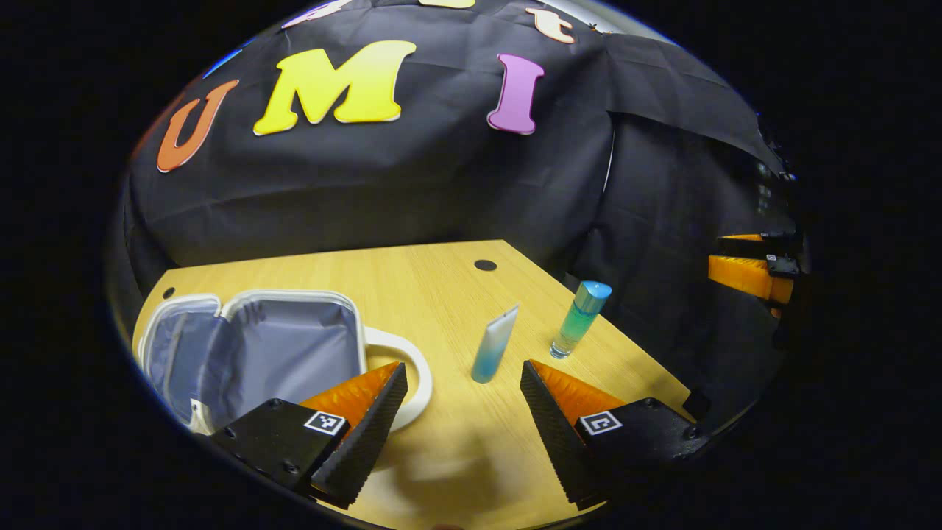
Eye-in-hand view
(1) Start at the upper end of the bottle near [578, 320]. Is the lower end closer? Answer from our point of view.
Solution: no
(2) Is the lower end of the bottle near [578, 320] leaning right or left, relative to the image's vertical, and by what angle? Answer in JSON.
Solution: {"direction": "left", "degrees": 29}
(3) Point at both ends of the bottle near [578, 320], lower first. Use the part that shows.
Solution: [555, 357] and [598, 281]
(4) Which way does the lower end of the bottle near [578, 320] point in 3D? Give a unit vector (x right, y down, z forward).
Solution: (-0.11, 0.88, 0.46)
